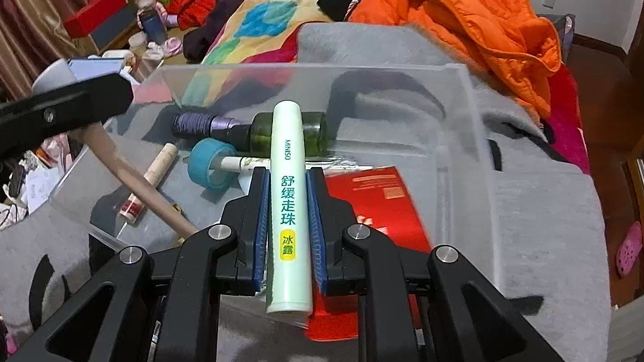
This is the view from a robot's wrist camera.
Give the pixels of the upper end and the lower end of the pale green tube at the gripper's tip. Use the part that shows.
[286, 101] and [291, 316]
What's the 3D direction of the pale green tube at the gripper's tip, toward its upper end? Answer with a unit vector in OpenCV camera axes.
x=-0.09, y=-0.86, z=0.50
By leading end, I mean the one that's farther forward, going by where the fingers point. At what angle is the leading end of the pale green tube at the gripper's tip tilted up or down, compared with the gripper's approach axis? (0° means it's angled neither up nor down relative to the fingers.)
30° up
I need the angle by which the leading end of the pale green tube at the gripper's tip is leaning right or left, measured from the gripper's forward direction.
1° left
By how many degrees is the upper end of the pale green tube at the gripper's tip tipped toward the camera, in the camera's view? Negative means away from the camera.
-29
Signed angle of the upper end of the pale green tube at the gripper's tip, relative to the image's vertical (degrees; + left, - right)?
1
